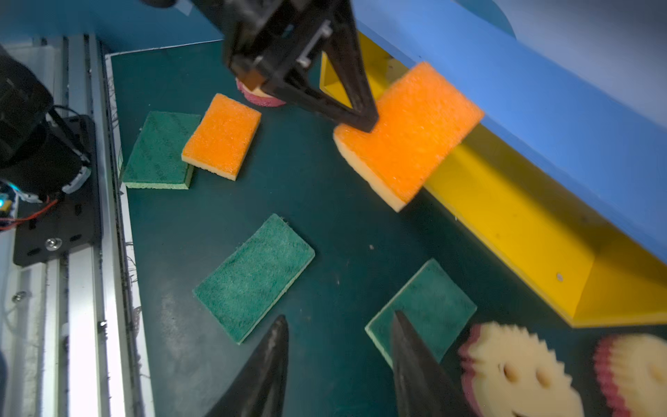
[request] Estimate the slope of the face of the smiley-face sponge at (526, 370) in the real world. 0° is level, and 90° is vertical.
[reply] 2°.
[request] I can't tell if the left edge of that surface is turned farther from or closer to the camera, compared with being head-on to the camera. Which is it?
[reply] Closer.
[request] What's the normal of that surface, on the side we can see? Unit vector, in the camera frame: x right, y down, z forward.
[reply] x=0.15, y=-0.44, z=-0.89
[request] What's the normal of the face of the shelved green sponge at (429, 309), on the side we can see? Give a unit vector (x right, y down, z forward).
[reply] x=0.12, y=-0.47, z=-0.87
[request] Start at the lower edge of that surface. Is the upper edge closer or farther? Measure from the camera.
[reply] Farther.
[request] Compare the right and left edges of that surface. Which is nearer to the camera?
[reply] Left.
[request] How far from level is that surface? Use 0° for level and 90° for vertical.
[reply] 1°.
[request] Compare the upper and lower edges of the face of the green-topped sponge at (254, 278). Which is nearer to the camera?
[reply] Lower.
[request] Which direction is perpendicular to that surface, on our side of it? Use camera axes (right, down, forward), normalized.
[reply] x=0.13, y=-0.45, z=-0.88
